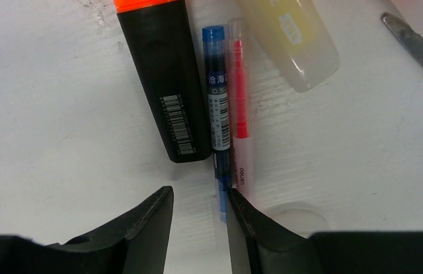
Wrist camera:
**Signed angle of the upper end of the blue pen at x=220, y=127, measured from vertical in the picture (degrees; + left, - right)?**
4

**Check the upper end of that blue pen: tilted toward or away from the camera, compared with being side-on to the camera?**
Toward.

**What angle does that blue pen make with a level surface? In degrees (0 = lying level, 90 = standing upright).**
0°.

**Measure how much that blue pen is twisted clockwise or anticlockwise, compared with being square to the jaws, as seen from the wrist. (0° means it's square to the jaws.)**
Anticlockwise by 5°.

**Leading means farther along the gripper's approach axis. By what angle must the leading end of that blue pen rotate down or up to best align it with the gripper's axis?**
Turn it down by 73°.

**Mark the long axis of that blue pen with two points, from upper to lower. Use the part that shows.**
x=213, y=26 and x=226, y=221

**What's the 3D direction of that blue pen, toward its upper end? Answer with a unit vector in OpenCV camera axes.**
[-0.08, -0.88, -0.46]

